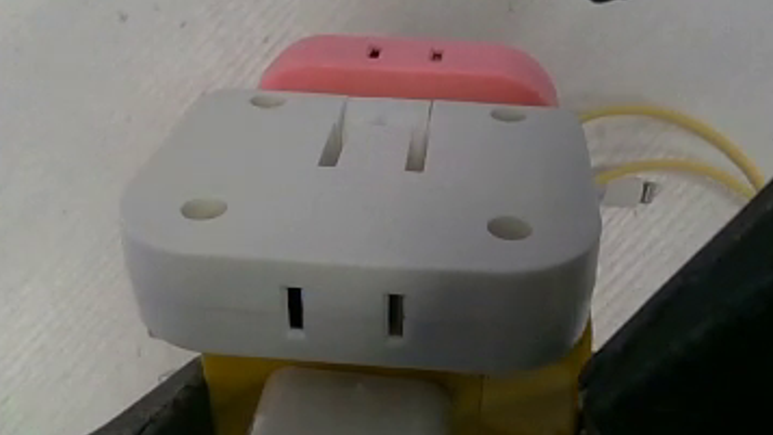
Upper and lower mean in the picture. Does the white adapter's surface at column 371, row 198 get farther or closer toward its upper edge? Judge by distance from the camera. Farther
